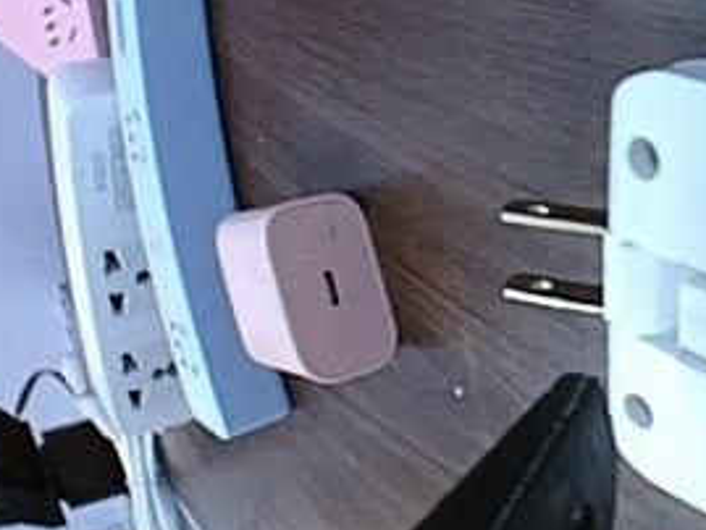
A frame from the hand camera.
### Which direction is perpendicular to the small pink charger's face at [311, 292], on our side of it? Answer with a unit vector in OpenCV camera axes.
(0.41, -0.02, -0.91)

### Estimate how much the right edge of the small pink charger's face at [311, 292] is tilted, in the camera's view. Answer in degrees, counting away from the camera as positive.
22

